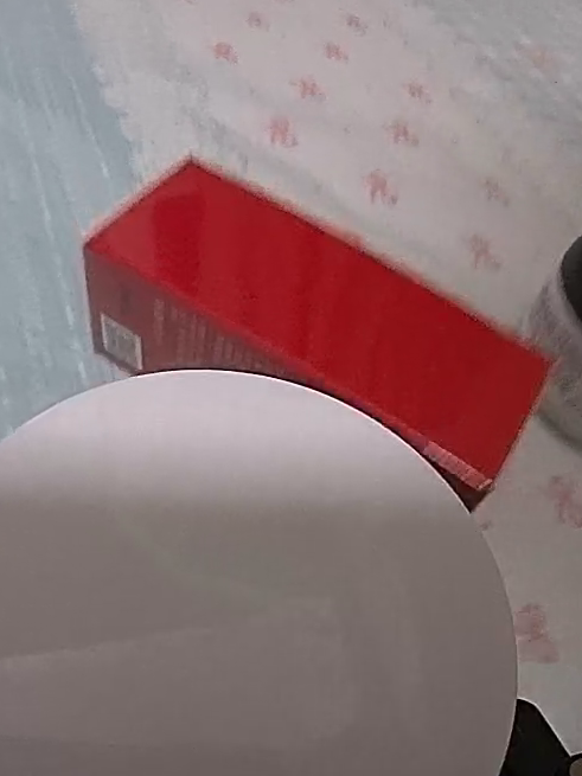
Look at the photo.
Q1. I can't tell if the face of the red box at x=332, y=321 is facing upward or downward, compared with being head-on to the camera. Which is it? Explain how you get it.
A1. Normal (right, down, forward): (0.14, -0.57, -0.81)
Result: Up.

